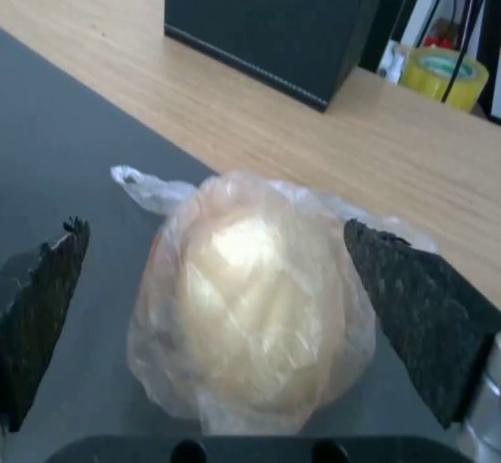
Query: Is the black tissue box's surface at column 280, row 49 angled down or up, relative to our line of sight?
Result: down
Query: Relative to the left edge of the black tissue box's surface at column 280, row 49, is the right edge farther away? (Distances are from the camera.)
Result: no
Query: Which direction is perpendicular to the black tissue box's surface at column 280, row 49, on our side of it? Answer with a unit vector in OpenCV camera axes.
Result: [-0.47, 0.56, -0.68]
